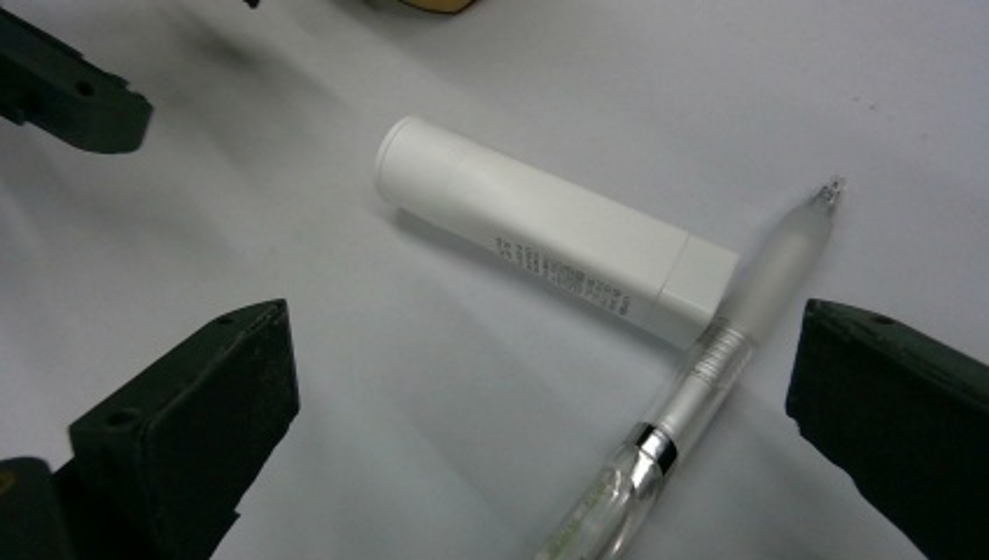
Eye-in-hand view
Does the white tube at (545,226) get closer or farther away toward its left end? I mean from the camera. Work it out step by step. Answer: Ends: left (380,148); right (716,307)
Axis, right to left (right, down, forward): [-0.85, -0.45, 0.27]
Result: Farther away.
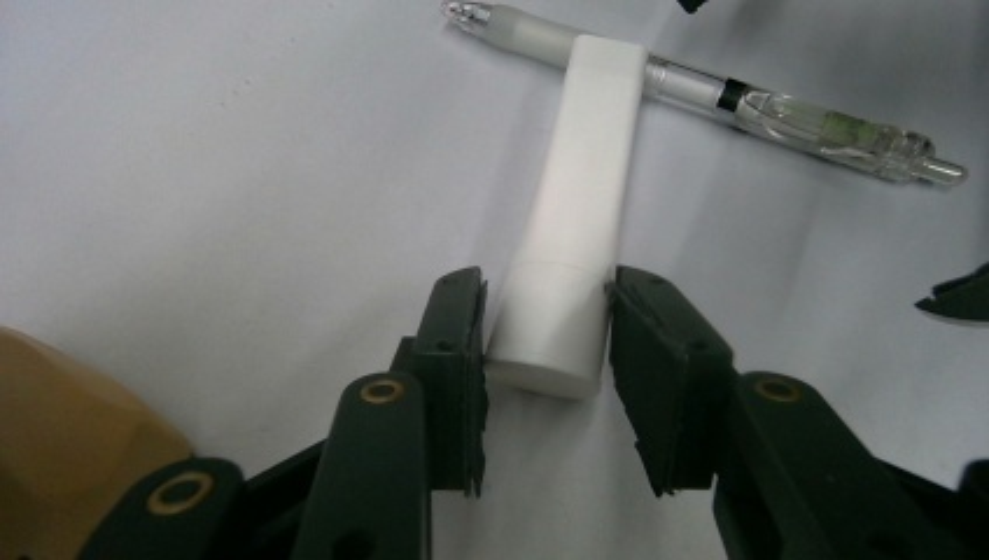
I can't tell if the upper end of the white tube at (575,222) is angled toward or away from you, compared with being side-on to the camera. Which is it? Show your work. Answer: Ends: upper (614,39); lower (539,390)
Axis, lower to upper (right, down, forward): [0.24, -0.89, 0.39]
Result: Away from me.
